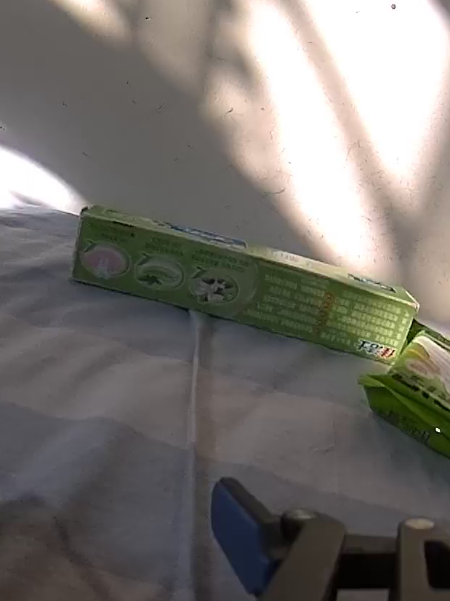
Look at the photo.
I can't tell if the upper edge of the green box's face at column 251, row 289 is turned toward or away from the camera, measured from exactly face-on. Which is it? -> Toward the camera.
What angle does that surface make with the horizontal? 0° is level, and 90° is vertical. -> 81 degrees.
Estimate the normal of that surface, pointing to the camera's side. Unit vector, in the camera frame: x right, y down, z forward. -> x=0.03, y=0.27, z=-0.96
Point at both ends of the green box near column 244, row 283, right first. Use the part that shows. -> column 410, row 335 and column 75, row 238
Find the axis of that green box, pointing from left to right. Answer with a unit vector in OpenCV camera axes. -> x=0.96, y=0.26, z=0.11
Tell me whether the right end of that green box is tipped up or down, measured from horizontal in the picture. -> Down.
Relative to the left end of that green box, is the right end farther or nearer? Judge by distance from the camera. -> Farther.
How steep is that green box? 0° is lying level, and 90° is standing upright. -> 1 degree.
